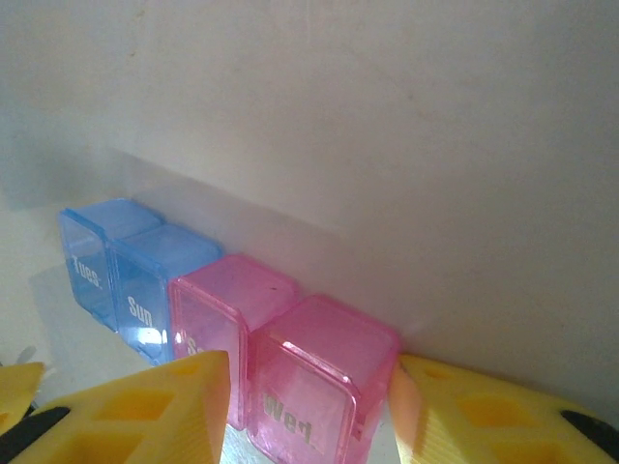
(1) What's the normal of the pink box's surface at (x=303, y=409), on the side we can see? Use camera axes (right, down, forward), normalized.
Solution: [-0.57, 0.31, -0.77]
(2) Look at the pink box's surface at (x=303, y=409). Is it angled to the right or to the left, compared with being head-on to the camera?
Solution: To the left
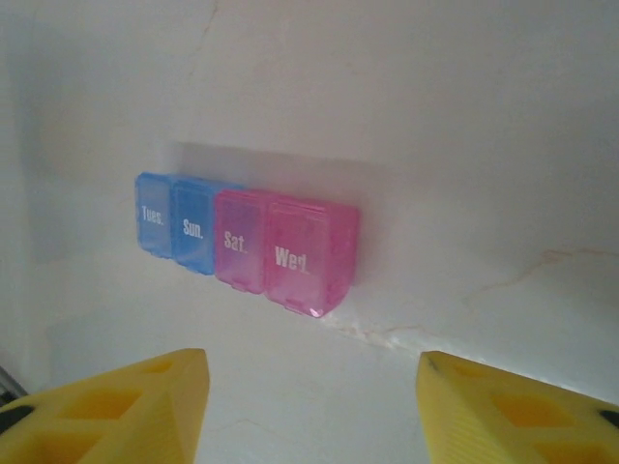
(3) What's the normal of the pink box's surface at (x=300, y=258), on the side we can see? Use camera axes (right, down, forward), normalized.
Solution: [-0.58, 0.18, -0.80]
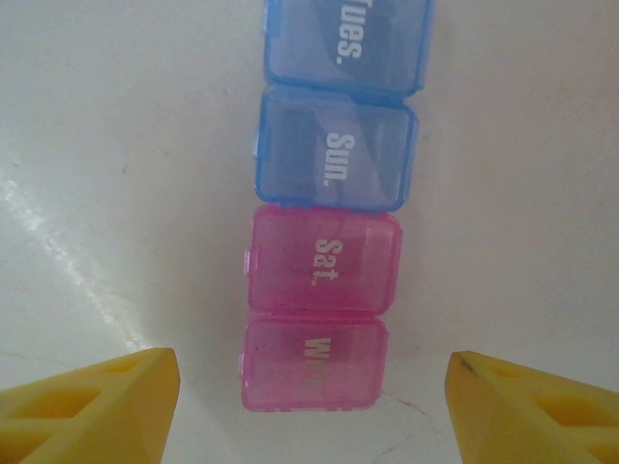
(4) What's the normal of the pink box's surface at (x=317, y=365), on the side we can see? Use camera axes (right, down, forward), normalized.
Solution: [0.15, 0.21, -0.97]
